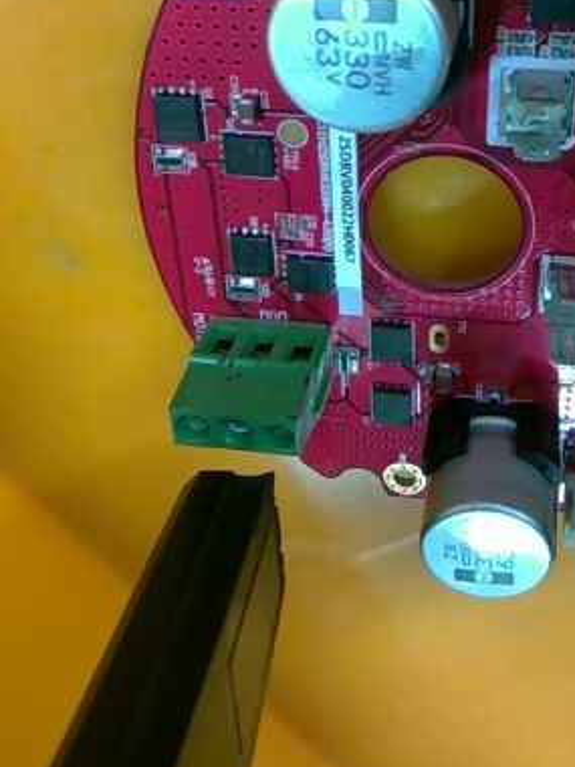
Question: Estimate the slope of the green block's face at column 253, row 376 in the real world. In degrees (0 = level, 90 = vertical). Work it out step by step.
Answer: Normal (right, down, forward): x=-0.10, y=-0.64, z=-0.76
Up: x=-0.11, y=0.68, z=-0.72
Result: 83 deg

